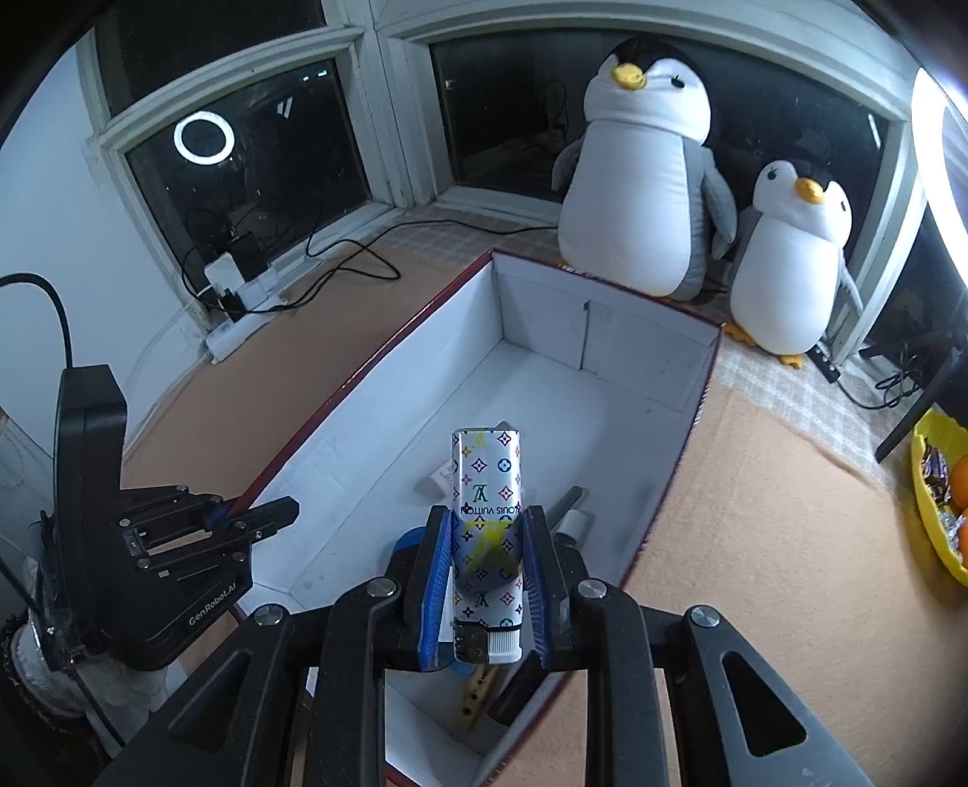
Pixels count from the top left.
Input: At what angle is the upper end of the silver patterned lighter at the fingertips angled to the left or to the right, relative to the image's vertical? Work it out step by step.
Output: Ends: upper (486, 423); lower (489, 665)
Result: Left by 1 degree
